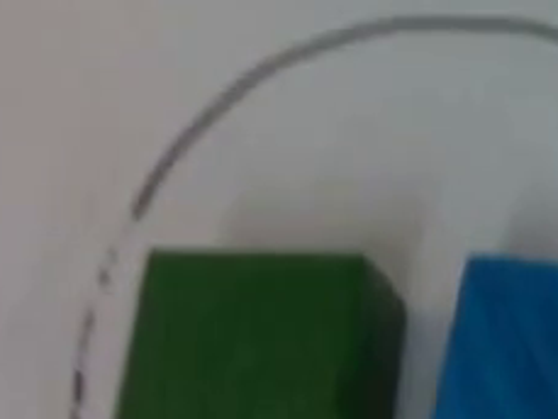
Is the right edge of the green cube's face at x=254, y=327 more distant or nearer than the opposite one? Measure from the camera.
Nearer
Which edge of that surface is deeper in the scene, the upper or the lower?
Upper
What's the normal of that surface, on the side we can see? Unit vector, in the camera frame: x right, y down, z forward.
[-0.25, -0.28, -0.93]
